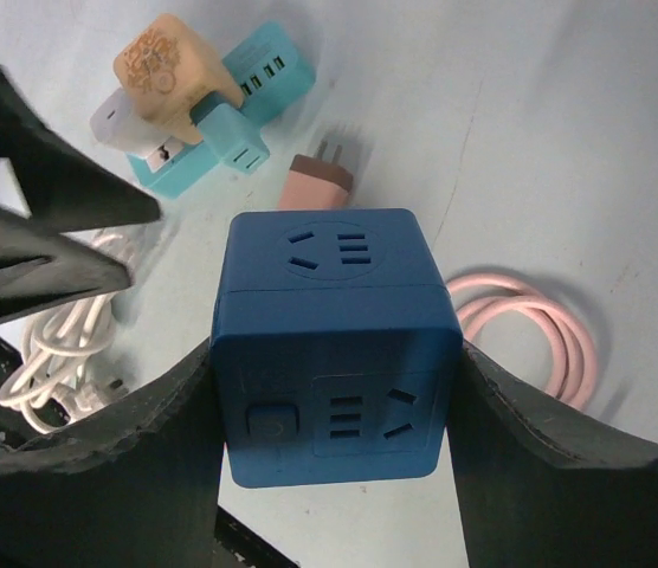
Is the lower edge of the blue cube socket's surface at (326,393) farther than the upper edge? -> Yes
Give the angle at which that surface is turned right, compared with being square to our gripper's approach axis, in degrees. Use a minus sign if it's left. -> 5
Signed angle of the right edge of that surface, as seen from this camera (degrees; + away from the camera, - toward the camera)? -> 4
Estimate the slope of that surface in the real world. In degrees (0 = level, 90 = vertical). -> 45 deg
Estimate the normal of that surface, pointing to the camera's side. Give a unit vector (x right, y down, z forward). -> (0.05, 0.52, -0.85)
